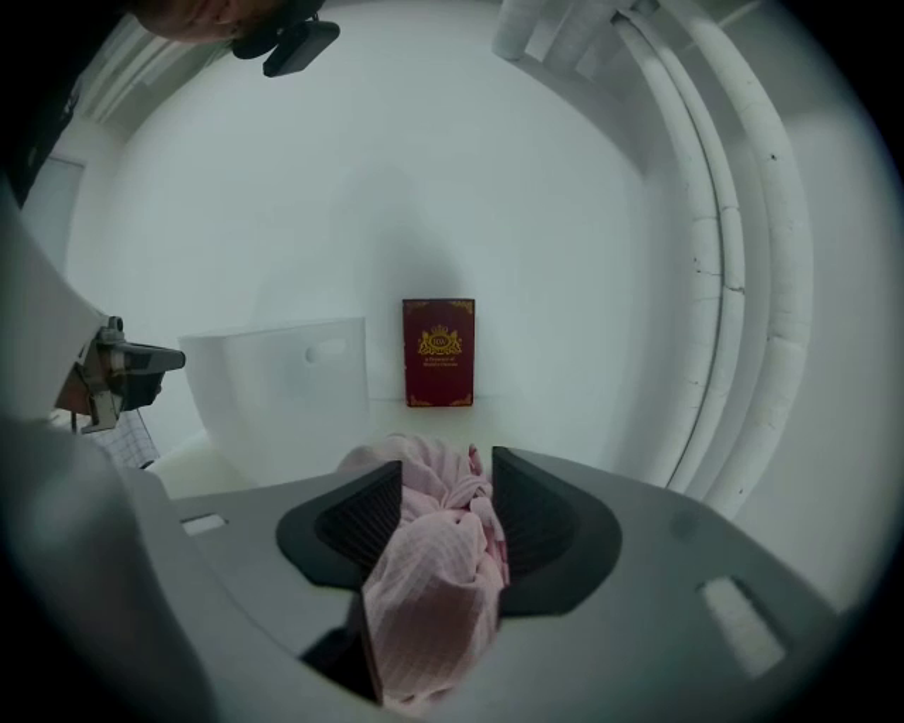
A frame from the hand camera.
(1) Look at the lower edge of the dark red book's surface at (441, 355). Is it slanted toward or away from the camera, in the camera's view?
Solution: Away
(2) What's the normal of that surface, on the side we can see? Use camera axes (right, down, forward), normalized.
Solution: (0.04, 0.25, -0.97)
